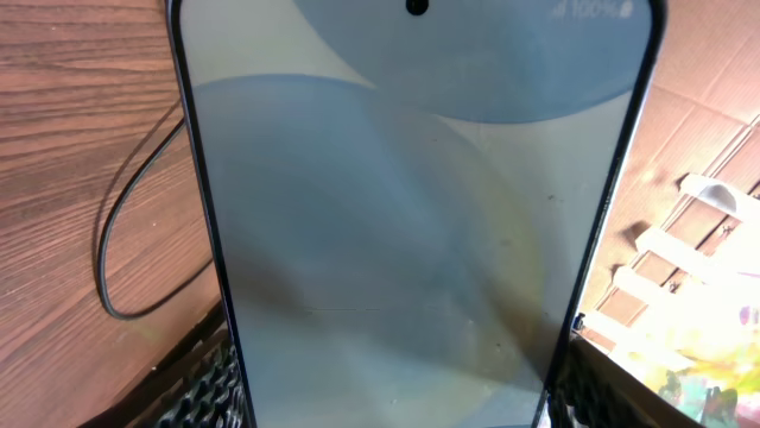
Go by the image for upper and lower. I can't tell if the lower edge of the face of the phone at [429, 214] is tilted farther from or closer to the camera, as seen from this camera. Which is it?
Farther from the camera
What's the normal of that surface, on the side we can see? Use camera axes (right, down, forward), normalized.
x=-0.05, y=0.42, z=-0.91
